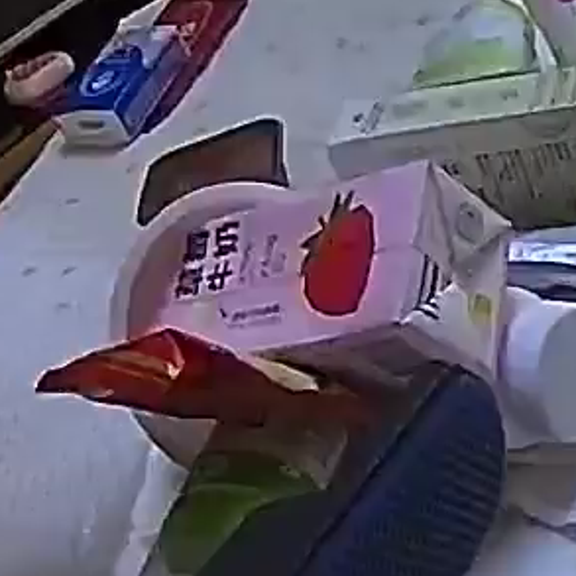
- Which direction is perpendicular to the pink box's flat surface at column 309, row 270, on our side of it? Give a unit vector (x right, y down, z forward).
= (-0.74, -0.40, -0.54)
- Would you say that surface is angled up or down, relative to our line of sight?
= up
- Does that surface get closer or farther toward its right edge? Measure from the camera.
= closer
